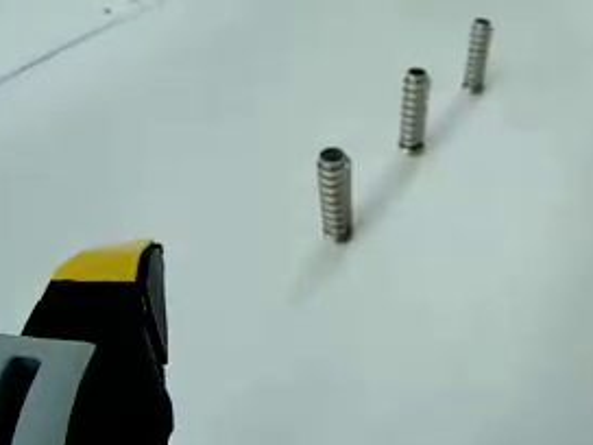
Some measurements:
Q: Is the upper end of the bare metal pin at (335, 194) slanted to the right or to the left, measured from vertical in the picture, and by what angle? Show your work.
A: Ends: upper (333, 147); lower (339, 241)
Result: 3° to the left.
